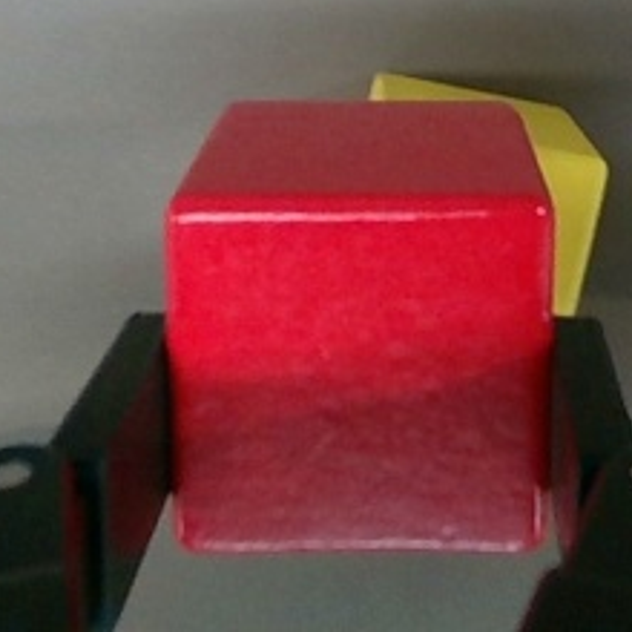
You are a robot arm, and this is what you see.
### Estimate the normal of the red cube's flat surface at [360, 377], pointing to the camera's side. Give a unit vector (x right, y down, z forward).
[-0.08, 0.42, -0.91]

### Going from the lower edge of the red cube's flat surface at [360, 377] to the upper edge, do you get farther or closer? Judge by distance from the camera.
closer

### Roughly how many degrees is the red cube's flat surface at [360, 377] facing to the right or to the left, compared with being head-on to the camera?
left by 3°

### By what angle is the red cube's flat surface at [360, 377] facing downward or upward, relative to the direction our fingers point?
down by 2°

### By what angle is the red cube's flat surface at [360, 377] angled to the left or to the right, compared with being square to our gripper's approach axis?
right by 1°

